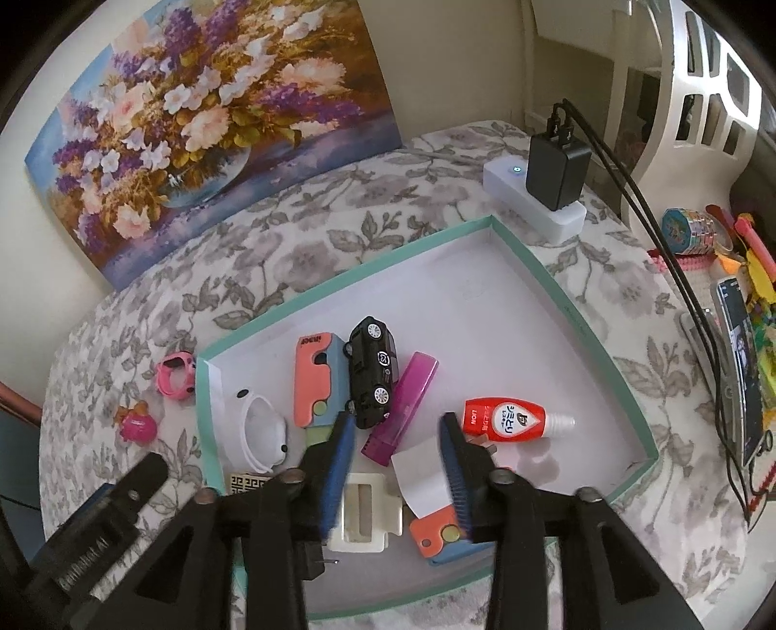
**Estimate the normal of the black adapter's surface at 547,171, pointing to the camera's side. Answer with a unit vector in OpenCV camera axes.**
x=-0.85, y=0.52, z=-0.07

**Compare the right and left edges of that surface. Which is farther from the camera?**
Left.

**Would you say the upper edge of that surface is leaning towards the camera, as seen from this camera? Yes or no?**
Yes.

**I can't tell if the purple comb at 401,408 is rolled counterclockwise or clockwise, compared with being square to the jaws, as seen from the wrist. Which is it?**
Clockwise.

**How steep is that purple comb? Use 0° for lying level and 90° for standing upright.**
1 degree.

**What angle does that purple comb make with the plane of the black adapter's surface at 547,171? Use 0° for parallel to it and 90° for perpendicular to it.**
56 degrees.

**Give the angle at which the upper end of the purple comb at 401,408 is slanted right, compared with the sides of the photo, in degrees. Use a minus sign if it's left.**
26

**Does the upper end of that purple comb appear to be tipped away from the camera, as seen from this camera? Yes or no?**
Yes.

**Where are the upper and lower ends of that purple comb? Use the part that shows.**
427,354 and 374,461

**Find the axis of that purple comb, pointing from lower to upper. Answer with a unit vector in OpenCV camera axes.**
x=0.45, y=-0.80, z=0.40

